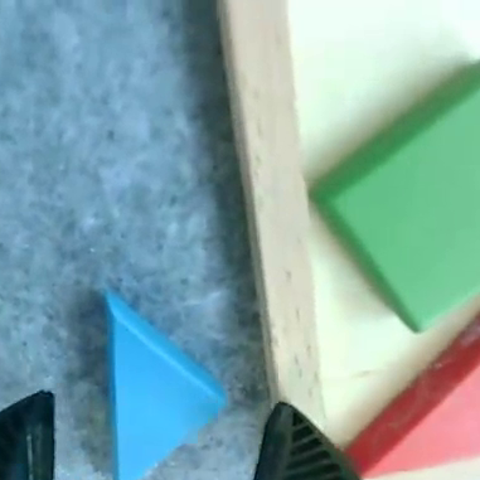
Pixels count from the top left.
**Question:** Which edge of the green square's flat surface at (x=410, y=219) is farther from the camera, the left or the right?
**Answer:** right

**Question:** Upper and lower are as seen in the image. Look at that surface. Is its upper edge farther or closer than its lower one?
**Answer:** closer

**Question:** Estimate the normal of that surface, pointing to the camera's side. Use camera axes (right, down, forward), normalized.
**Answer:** x=0.23, y=0.31, z=-0.92

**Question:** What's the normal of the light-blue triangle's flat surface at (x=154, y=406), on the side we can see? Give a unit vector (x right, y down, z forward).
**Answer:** x=0.28, y=0.30, z=-0.91

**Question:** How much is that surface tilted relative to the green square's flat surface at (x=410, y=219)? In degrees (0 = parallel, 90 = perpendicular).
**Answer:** 3 degrees

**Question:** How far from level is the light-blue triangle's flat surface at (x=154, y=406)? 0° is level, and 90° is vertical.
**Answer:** 2 degrees

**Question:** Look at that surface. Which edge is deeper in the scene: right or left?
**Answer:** right

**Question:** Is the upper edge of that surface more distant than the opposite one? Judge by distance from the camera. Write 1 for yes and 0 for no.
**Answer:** 0

